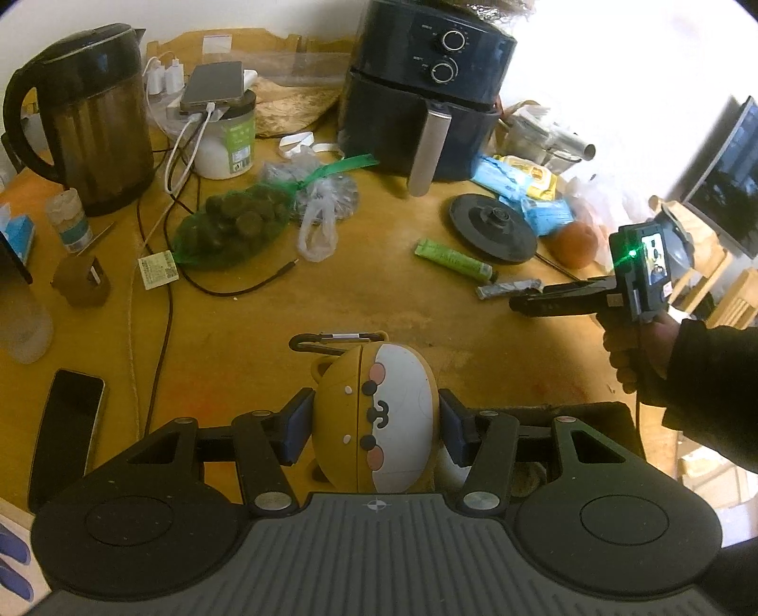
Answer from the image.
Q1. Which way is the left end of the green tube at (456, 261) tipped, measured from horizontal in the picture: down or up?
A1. Up.

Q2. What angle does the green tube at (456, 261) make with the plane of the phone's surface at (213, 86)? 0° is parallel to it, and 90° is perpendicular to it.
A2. 9 deg.

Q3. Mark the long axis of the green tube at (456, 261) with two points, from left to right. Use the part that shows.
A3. (416, 244) and (496, 279)

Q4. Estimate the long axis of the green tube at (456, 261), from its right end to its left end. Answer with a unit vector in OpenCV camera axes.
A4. (-0.90, -0.41, 0.16)

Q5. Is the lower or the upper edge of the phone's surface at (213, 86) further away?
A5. The upper edge.

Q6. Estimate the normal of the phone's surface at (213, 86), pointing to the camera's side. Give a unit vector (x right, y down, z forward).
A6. (0.26, -0.52, -0.81)

